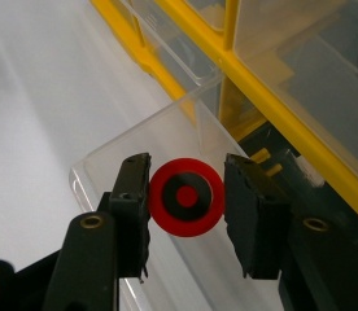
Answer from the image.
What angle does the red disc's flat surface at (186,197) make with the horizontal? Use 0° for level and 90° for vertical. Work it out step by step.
Normal (right, down, forward): x=0.07, y=-0.20, z=-0.98
Up: x=-0.09, y=-0.39, z=-0.92
Result: 15 deg
